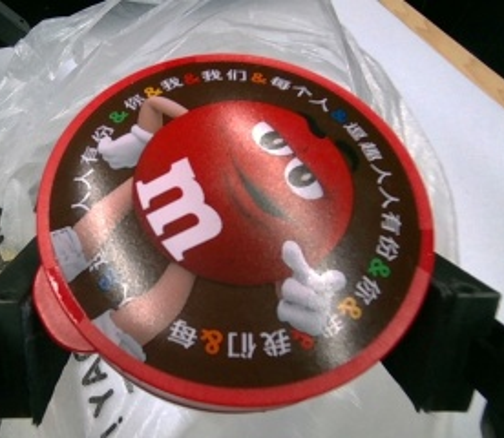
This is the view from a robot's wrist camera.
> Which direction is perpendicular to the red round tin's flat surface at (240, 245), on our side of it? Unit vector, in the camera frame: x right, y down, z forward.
x=0.18, y=-0.41, z=-0.89
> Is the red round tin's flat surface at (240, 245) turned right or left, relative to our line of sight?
Right
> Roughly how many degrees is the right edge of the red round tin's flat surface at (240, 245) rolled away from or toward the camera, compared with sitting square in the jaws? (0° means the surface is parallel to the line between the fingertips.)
1° away
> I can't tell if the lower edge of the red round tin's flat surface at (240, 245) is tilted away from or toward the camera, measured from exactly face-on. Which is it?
Toward
